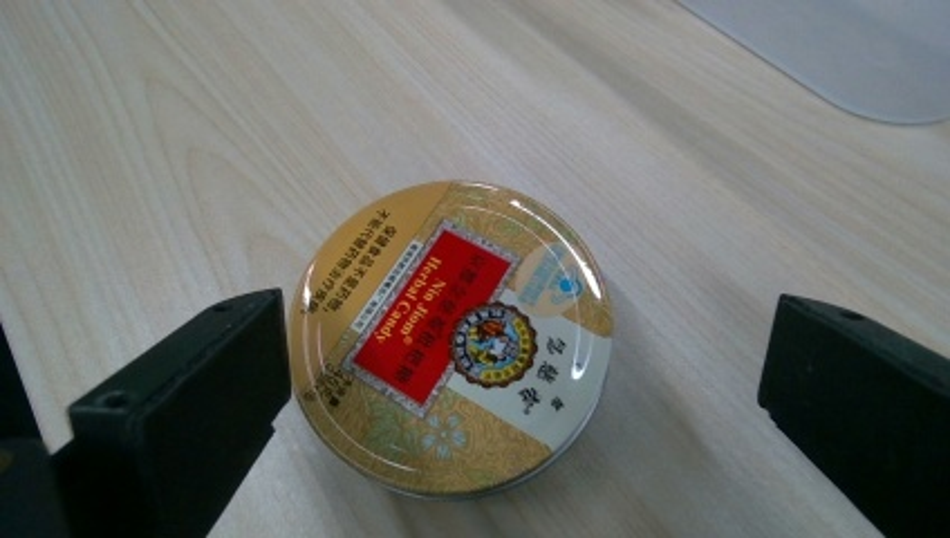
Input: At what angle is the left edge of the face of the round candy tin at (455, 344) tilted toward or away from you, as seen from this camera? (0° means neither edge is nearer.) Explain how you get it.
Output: Normal (right, down, forward): (-0.07, -0.41, -0.91)
Result: 6° away from me.
